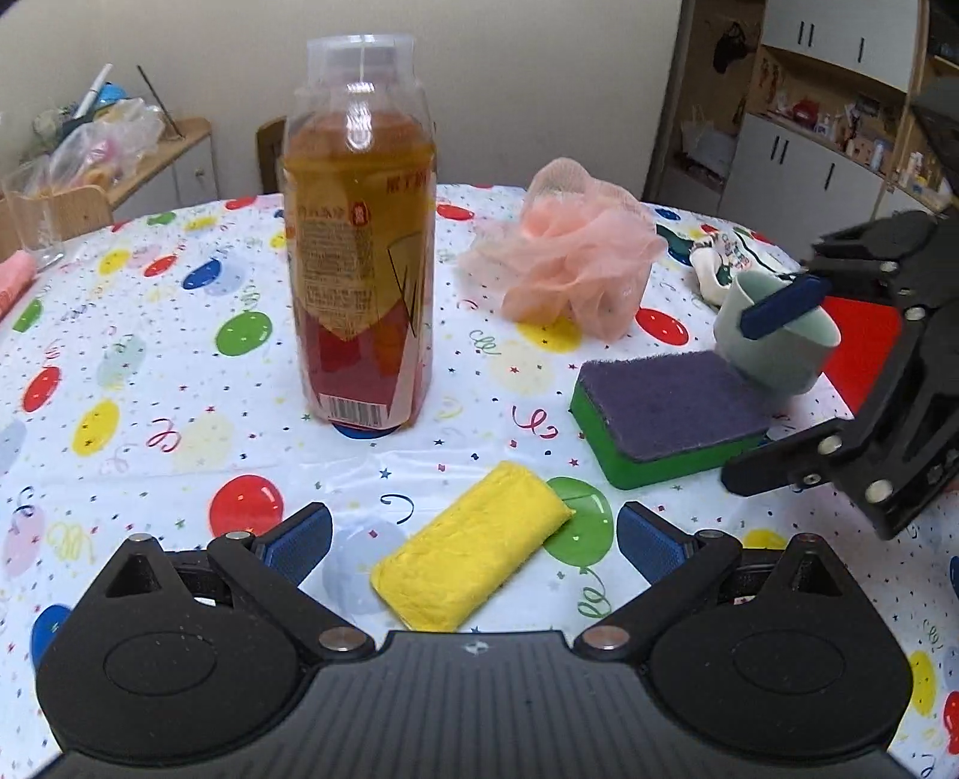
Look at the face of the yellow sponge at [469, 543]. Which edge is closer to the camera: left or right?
the left edge
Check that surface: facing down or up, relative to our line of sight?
up
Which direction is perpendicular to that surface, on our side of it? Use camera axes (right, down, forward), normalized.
x=0.17, y=-0.67, z=-0.73
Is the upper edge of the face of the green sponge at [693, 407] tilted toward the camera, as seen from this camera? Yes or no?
no
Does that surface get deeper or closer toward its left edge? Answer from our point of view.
closer
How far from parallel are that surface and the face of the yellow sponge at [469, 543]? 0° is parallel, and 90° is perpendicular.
4 deg
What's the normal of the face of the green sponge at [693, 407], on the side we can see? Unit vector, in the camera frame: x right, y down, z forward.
x=0.12, y=-0.63, z=-0.77
